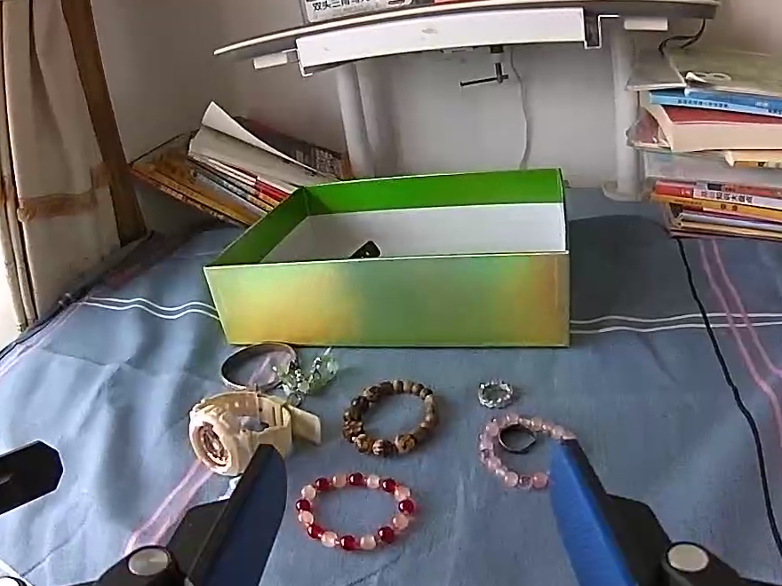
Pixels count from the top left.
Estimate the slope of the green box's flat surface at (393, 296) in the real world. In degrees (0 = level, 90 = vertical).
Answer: 90°
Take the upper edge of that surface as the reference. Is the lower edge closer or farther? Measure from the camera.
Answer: farther
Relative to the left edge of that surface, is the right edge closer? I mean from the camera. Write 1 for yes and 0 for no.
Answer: 1
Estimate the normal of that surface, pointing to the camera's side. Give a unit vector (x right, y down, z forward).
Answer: (-0.25, 0.48, -0.84)
